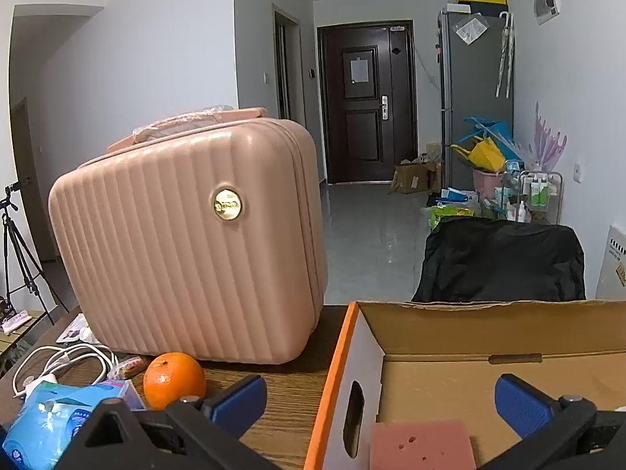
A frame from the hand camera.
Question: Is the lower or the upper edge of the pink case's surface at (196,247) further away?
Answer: the lower edge

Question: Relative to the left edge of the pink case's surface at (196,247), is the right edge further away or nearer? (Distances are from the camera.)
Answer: nearer

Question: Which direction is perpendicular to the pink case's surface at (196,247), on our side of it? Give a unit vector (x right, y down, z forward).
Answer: x=-0.21, y=0.34, z=-0.92

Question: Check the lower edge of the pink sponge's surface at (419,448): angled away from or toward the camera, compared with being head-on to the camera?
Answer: toward the camera

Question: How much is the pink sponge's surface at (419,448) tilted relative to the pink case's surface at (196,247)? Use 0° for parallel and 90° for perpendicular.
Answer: 90 degrees

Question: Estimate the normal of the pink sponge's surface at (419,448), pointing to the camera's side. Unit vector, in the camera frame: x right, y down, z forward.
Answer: x=-0.12, y=-0.94, z=-0.33

